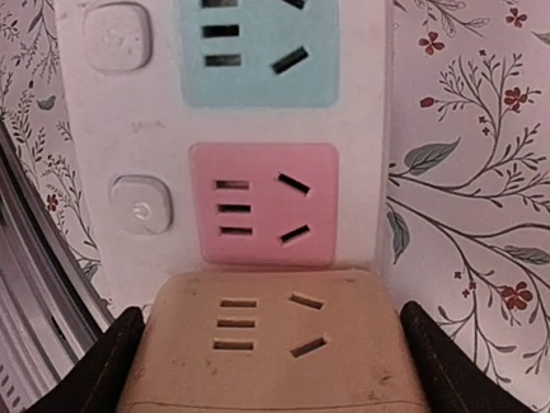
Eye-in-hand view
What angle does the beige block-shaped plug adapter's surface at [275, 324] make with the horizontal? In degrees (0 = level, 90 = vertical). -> 56 degrees.
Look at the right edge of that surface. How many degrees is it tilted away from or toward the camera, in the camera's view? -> Toward by 2 degrees.
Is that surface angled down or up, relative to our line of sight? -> Up.
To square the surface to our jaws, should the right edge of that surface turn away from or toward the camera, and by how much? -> 0 degrees.
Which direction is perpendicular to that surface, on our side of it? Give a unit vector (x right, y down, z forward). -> x=-0.02, y=-0.87, z=-0.49
